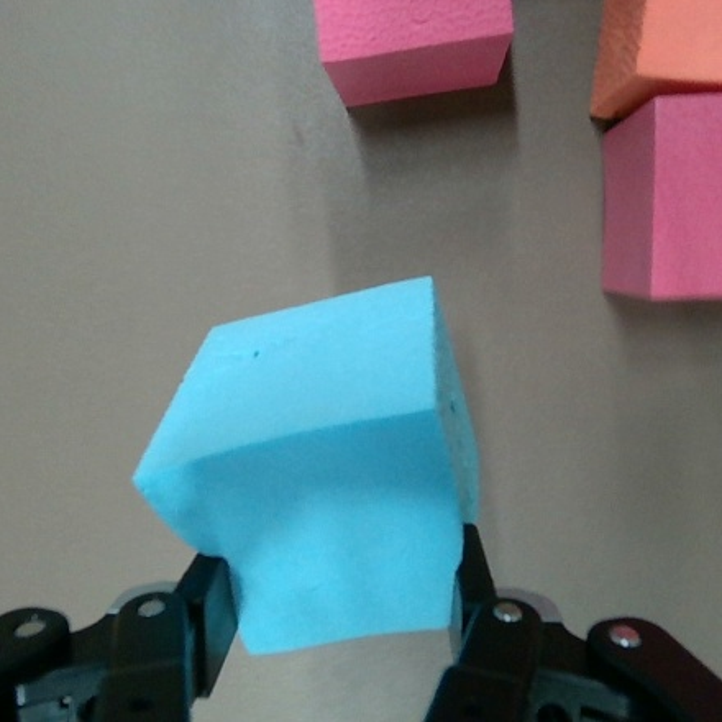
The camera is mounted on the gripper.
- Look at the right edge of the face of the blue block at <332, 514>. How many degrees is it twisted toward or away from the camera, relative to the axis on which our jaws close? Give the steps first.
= Normal (right, down, forward): x=0.00, y=0.51, z=-0.86
Line between the fingertips: x=1.00, y=-0.02, z=-0.04
Result: 2° away
